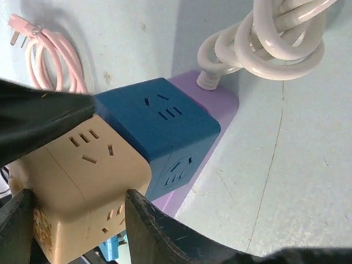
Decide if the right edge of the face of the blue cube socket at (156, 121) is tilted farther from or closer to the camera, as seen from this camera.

farther from the camera

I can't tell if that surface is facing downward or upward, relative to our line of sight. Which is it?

upward

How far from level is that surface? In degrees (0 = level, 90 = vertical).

86 deg

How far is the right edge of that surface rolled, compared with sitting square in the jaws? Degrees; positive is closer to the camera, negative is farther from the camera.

-8

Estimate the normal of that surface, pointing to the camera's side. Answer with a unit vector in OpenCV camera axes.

x=0.33, y=-0.68, z=-0.65

